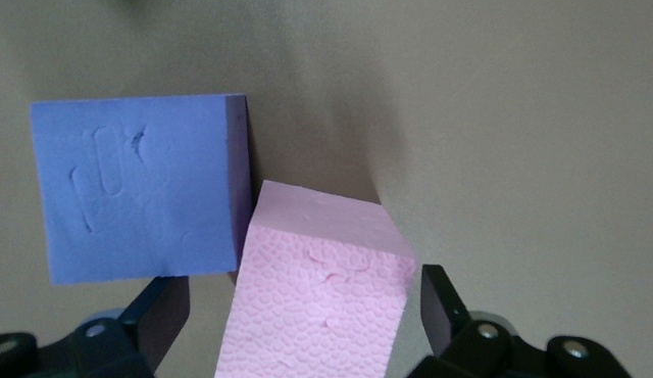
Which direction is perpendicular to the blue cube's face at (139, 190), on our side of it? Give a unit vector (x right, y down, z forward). x=0.13, y=0.29, z=-0.95
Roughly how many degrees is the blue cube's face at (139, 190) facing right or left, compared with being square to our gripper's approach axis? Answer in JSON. {"direction": "right", "degrees": 8}
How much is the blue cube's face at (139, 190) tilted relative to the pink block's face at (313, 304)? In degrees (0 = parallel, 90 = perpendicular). 4°
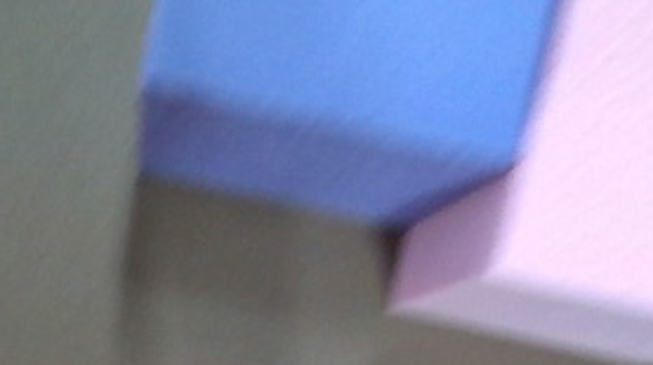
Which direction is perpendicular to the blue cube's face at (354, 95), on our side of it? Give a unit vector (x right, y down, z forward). x=0.20, y=-0.14, z=-0.97
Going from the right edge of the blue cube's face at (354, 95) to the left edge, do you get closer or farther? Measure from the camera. closer
